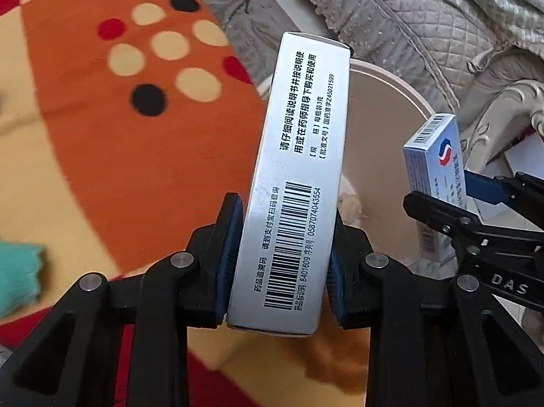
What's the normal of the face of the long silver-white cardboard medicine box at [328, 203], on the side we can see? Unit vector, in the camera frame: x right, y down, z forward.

(0.09, -0.11, -0.99)

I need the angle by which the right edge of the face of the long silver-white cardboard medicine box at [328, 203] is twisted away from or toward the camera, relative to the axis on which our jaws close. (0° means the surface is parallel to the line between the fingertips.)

away by 5 deg

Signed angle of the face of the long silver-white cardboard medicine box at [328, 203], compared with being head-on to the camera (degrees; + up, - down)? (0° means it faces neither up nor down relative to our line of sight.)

7

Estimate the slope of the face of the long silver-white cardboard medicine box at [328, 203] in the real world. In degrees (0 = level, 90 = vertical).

10 deg

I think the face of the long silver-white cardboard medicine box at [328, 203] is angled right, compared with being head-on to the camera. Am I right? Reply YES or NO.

YES

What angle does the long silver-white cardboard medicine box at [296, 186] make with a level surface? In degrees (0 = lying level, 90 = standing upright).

10 deg

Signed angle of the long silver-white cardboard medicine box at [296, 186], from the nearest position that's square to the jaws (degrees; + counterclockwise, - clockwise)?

-13

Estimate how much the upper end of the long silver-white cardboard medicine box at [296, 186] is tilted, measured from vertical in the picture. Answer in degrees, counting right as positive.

10

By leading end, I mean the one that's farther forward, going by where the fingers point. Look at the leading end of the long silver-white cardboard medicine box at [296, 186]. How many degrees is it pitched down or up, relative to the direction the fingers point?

up by 54 deg

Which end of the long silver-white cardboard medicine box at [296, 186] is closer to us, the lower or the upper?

lower

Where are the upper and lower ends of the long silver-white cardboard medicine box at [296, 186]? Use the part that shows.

[319, 36] and [268, 335]

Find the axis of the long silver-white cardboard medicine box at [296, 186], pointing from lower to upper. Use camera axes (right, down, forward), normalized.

(0.18, -0.98, 0.12)

